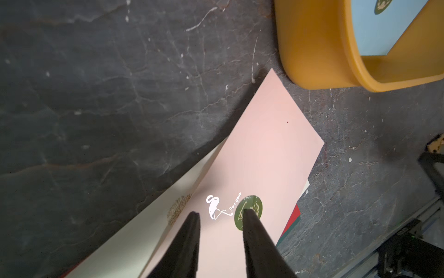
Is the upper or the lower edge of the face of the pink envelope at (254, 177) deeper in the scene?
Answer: Lower
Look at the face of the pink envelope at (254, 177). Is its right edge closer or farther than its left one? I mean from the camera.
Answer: Farther
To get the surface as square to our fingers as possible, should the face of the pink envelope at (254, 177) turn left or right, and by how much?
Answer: Turn it 29 deg left
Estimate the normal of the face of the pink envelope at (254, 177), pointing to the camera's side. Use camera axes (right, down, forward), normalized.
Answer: (0.45, 0.08, -0.89)
